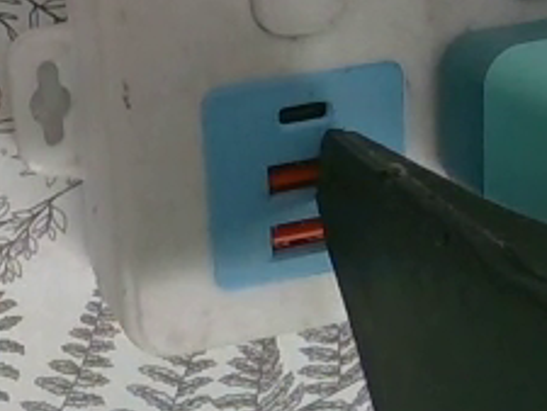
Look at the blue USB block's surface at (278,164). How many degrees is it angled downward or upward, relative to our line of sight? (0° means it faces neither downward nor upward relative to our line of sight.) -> 22° down.
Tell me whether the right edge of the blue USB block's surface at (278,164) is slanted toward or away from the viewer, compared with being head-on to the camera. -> Away.
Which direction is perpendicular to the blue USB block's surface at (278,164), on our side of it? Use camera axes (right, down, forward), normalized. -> [0.40, 0.37, -0.84]
